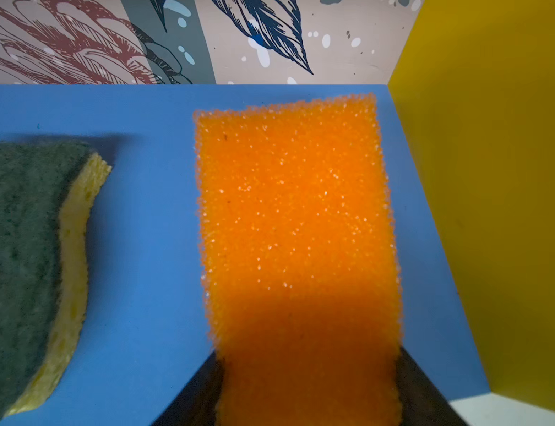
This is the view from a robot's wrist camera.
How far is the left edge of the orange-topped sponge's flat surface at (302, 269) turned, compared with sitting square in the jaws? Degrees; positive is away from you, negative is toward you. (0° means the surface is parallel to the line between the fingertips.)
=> 1
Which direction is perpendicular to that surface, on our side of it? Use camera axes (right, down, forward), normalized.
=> x=-0.13, y=-0.13, z=-0.98
